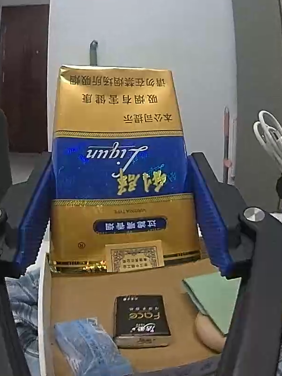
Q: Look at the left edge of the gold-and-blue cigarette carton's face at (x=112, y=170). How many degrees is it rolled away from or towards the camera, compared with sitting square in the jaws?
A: 7 deg towards
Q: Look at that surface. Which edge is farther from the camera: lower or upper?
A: upper
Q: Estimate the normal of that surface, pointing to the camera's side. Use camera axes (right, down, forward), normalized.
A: (0.20, -0.17, -0.97)
